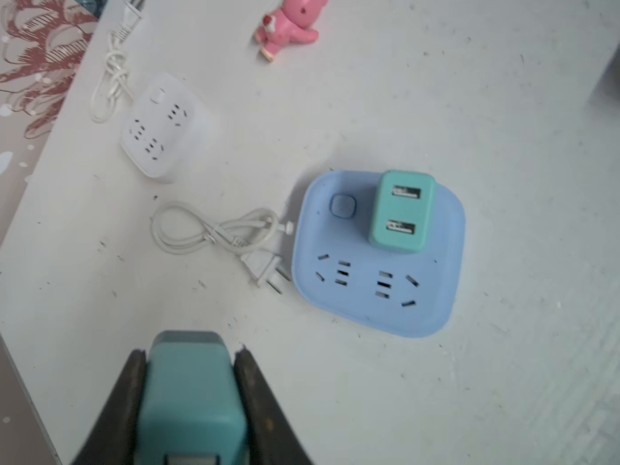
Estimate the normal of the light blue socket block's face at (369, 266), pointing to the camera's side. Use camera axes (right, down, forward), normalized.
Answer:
x=-0.20, y=-0.06, z=-0.98
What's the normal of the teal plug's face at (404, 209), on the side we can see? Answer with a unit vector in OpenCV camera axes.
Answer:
x=-0.13, y=-0.04, z=-0.99
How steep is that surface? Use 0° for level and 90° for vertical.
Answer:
4 degrees
